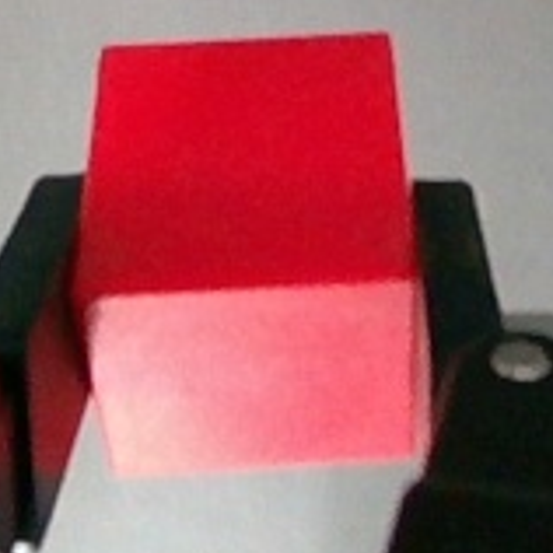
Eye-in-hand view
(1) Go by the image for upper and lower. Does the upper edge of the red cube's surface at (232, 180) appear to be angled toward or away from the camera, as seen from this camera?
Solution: Away.
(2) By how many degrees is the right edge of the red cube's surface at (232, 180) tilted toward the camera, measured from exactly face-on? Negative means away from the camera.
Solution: 5
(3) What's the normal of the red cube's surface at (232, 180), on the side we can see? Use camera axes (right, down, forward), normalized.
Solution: [-0.05, -0.58, -0.81]
